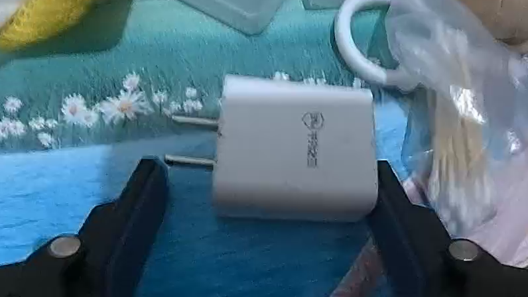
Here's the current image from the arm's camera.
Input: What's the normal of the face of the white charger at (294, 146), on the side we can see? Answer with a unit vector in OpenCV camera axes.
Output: x=0.03, y=-0.38, z=-0.92
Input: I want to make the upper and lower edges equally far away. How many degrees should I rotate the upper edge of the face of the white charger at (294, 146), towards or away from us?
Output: turn it towards us by 23°
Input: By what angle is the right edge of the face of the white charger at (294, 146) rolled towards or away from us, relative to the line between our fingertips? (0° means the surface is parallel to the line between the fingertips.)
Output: away by 1°
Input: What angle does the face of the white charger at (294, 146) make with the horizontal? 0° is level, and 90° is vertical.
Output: 3°
